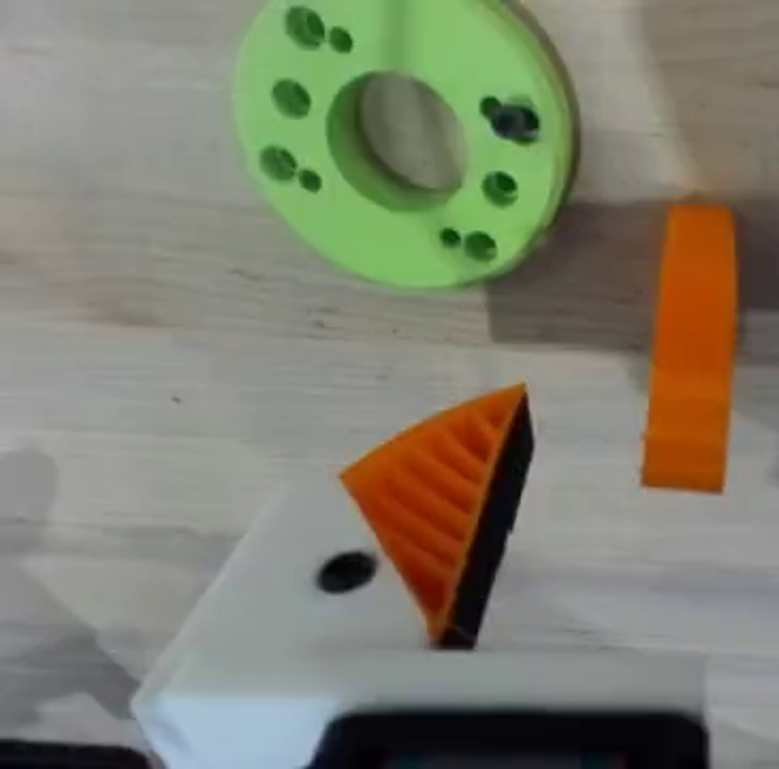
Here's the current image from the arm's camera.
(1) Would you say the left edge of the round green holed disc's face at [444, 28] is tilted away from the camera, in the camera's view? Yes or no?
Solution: yes
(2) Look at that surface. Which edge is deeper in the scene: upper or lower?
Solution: lower
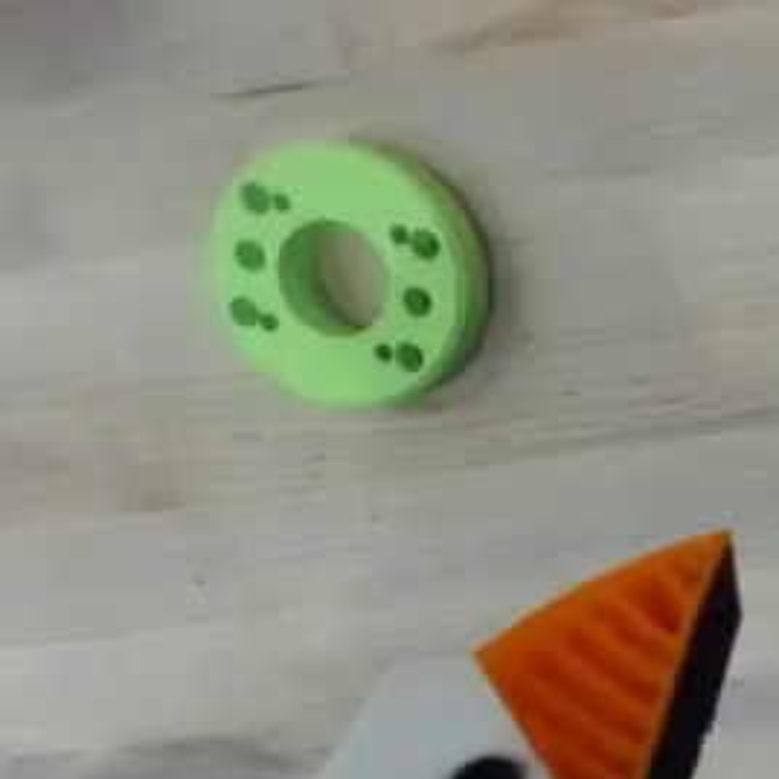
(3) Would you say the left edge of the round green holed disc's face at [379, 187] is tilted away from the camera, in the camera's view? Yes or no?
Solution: yes
